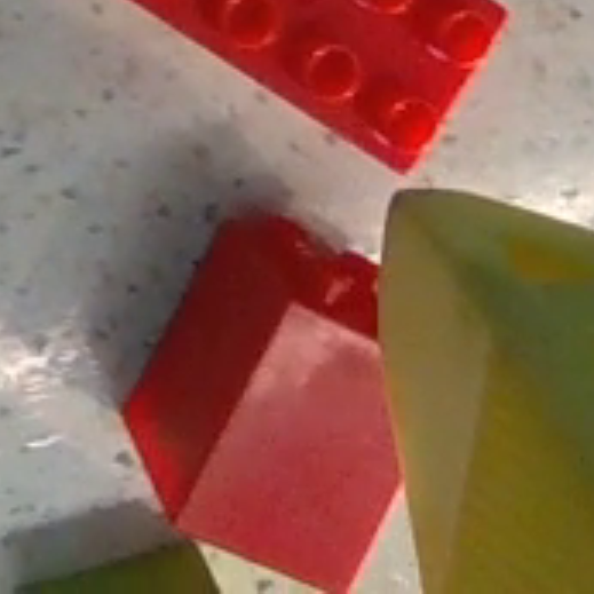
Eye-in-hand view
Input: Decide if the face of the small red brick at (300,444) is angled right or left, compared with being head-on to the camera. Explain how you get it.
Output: Normal (right, down, forward): x=0.32, y=0.41, z=-0.86
Result: Right.
